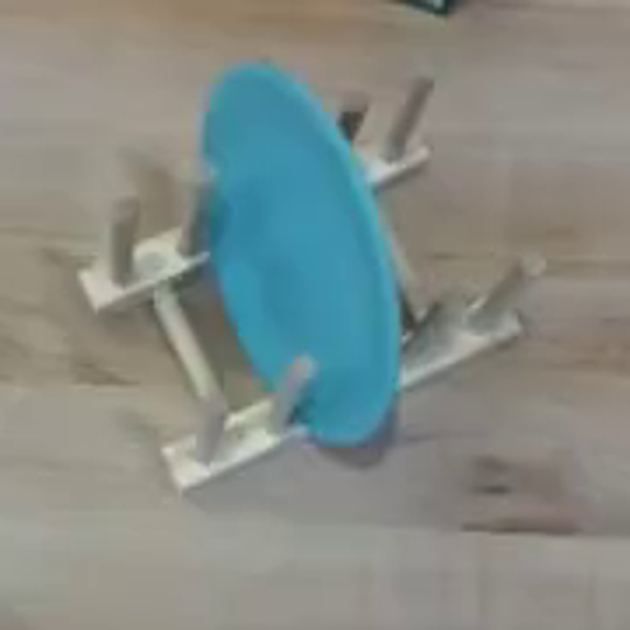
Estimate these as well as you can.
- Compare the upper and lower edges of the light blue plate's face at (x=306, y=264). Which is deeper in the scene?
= Lower.
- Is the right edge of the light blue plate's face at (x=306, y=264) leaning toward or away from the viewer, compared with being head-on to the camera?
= Toward.
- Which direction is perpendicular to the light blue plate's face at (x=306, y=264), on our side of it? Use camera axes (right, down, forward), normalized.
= x=-0.87, y=0.27, z=-0.40
